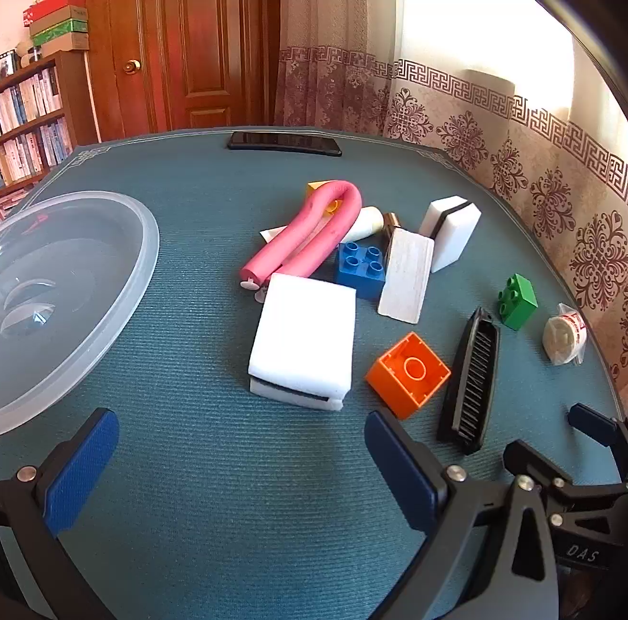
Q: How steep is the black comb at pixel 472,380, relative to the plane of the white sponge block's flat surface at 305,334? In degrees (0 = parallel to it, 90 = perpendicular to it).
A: 1 degree.
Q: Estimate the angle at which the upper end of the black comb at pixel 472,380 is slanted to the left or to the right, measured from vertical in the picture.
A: Right by 11 degrees.
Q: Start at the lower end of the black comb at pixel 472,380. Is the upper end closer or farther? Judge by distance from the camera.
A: Farther.
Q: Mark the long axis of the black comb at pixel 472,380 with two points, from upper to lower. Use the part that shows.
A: 481,306 and 454,452
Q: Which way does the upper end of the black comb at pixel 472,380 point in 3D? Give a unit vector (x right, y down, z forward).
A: (0.47, -0.62, 0.63)
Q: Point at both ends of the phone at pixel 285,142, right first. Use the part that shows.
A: 342,149 and 227,139
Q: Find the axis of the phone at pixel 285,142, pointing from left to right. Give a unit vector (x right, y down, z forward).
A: (0.98, 0.10, 0.15)
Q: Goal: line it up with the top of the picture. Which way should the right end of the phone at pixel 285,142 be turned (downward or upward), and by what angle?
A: Turn it up by 5 degrees.
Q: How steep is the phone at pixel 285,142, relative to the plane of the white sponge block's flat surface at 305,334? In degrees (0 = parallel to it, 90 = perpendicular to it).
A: 0 degrees.
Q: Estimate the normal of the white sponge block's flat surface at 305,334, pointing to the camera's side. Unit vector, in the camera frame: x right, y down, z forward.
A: (0.18, -0.61, -0.77)
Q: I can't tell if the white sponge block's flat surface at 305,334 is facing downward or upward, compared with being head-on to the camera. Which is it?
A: Up.
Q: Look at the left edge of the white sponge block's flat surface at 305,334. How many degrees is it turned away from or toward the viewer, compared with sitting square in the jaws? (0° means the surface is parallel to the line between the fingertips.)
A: Away by 2 degrees.
